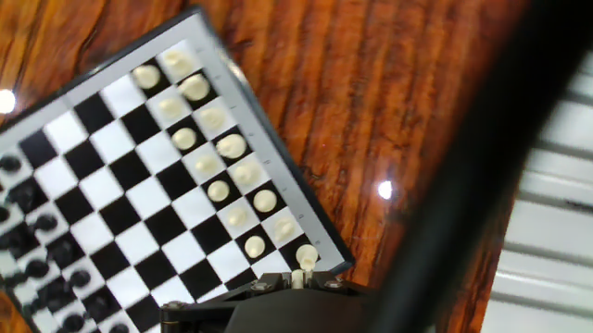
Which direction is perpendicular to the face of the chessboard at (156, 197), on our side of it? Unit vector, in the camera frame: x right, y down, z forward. x=0.01, y=0.06, z=-1.00
